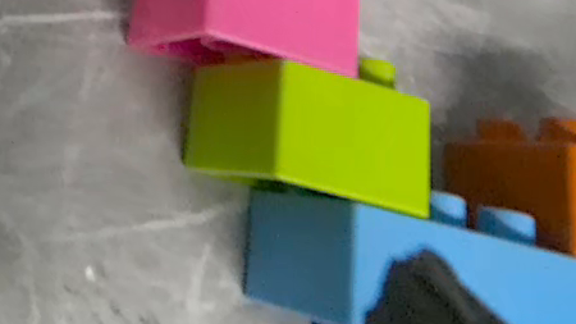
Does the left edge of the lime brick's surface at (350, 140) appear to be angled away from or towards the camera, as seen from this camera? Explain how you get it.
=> Normal (right, down, forward): [0.51, 0.00, -0.86]
Result: towards
